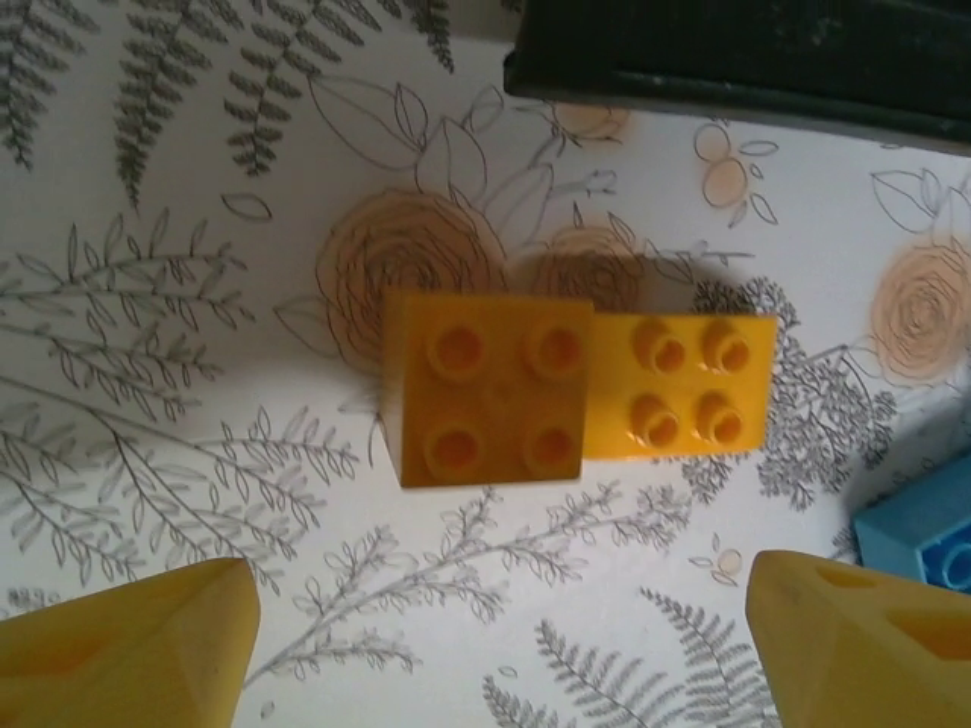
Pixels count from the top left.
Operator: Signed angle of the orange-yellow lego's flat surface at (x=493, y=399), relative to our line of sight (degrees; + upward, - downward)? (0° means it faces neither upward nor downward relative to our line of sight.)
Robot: -14
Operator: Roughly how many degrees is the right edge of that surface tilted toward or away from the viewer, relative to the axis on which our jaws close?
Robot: 14° away from the viewer
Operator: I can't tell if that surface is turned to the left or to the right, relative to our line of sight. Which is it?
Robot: To the right
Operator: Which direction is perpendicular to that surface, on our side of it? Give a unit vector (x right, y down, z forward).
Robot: (0.23, 0.17, -0.96)
